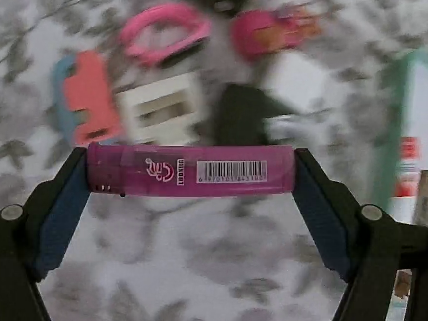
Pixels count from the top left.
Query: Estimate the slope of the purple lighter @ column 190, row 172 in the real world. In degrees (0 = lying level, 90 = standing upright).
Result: 3°
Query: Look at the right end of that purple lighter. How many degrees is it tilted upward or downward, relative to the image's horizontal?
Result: Downward by 1°
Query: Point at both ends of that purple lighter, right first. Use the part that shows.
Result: column 294, row 170 and column 85, row 166
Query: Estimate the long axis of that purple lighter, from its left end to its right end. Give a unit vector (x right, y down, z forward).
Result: [1.00, 0.01, 0.10]
